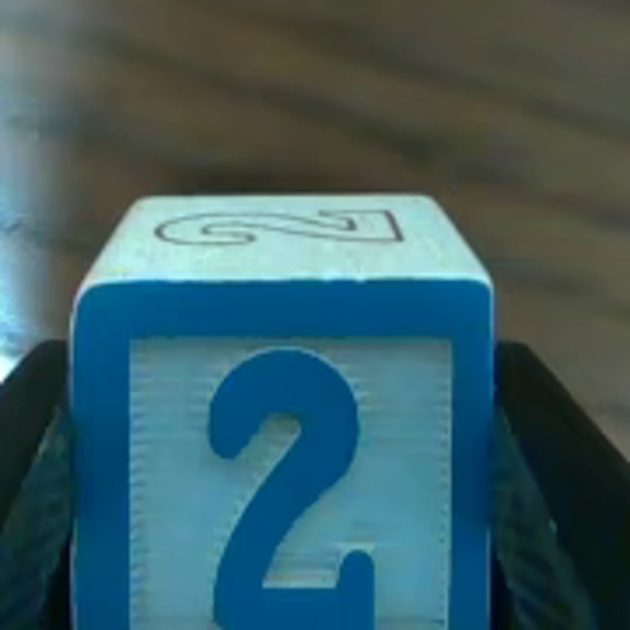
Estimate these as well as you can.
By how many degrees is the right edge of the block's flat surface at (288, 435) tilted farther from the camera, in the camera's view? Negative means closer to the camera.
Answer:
1
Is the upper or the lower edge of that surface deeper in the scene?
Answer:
Lower
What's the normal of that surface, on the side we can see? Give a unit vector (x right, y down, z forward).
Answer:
[0.04, 0.30, -0.95]
